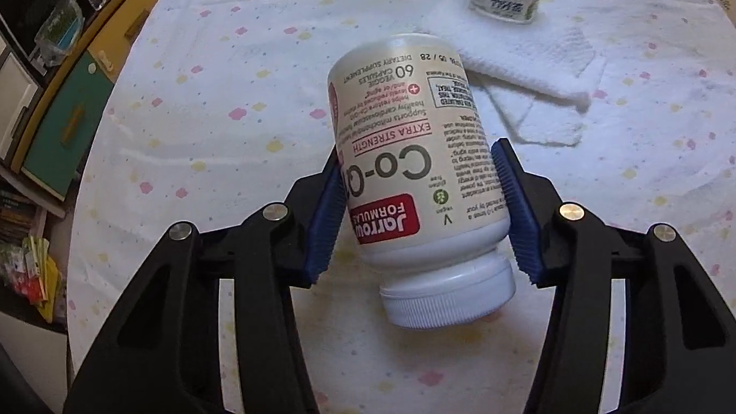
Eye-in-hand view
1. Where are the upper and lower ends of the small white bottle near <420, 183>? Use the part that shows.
<389, 36> and <454, 325>
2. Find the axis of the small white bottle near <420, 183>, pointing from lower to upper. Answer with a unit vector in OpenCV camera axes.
x=-0.17, y=-0.98, z=0.06
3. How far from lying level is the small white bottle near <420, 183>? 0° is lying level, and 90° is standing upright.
12 degrees
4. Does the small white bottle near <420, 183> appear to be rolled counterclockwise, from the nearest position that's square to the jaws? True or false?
true
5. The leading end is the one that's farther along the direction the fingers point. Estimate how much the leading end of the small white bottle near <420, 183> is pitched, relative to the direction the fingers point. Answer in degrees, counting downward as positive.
-48
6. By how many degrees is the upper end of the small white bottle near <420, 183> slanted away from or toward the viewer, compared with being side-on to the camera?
8 degrees away
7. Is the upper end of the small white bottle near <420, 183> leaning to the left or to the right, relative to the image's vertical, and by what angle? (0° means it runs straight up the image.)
13 degrees left
